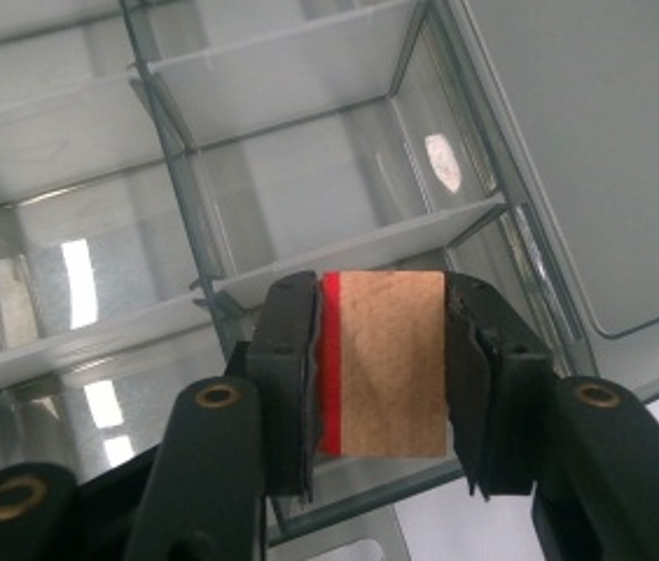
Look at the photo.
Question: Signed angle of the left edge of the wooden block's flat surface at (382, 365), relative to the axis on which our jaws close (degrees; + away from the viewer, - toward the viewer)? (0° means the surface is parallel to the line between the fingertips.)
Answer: 1

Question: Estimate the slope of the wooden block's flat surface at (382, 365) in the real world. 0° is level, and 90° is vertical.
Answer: 13 degrees.

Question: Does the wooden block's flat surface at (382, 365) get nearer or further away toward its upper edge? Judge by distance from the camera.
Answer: Nearer.

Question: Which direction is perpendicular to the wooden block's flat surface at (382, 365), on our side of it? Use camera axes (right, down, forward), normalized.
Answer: x=-0.03, y=0.08, z=-1.00

